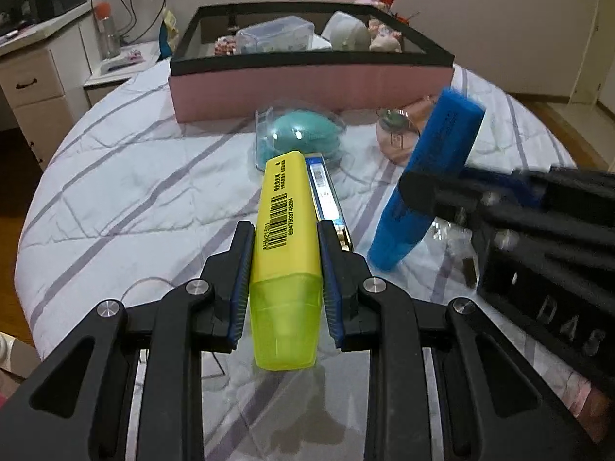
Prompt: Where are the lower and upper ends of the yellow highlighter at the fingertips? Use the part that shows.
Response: (x=285, y=370) and (x=287, y=151)

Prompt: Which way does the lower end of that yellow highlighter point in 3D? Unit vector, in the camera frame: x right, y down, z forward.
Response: x=0.04, y=0.78, z=-0.62

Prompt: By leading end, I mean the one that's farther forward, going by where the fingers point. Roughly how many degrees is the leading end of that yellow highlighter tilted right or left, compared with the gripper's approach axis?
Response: 2 degrees right.

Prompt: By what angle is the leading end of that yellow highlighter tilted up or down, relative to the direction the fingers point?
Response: 21 degrees up.

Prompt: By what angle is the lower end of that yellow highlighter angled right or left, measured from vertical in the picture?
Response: 1 degree left.

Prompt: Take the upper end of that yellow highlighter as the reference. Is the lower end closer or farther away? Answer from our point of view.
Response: Closer.

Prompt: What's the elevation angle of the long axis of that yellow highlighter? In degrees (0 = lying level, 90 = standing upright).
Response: 2 degrees.

